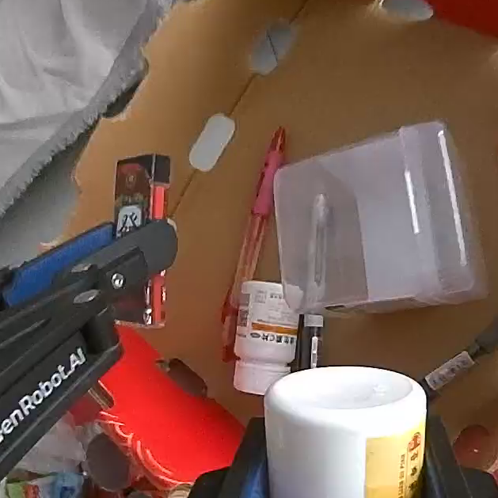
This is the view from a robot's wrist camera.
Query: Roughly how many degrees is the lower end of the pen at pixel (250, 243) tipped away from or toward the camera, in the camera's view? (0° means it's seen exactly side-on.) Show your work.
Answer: Ends: lower (220, 359); upper (284, 127)
Axis, upper to lower (right, down, forward): [-0.26, 0.96, -0.06]
Result: 5 deg toward
